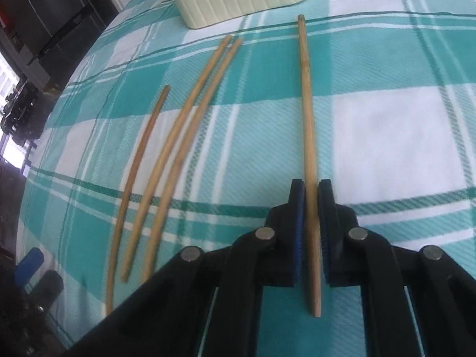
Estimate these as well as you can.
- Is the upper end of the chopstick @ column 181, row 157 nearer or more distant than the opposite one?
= more distant
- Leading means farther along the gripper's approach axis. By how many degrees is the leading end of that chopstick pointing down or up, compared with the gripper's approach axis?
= 43° up
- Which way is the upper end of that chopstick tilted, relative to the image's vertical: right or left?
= right
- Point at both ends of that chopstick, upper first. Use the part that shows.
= column 239, row 38 and column 144, row 282
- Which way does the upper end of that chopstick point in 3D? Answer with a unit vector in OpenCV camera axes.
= [0.29, -0.92, 0.25]
